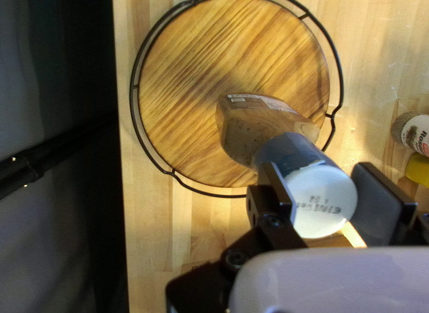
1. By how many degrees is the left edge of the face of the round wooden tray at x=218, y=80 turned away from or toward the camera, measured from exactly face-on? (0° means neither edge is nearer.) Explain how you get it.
Normal (right, down, forward): x=0.02, y=0.29, z=-0.96
Result: Toward by 2 deg
